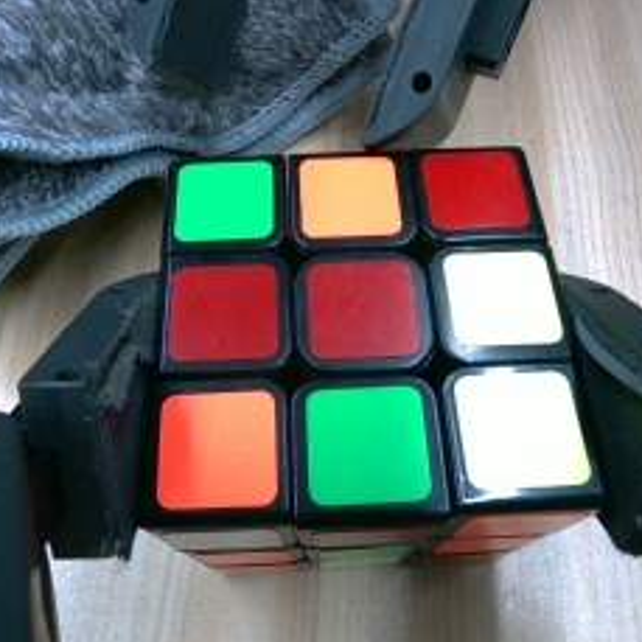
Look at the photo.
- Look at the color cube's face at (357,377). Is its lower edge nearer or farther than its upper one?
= nearer
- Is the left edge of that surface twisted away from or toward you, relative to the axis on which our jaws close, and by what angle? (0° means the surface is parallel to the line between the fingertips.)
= away from me by 1°
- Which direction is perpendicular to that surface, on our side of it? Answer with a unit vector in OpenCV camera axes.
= (-0.01, -0.44, -0.90)
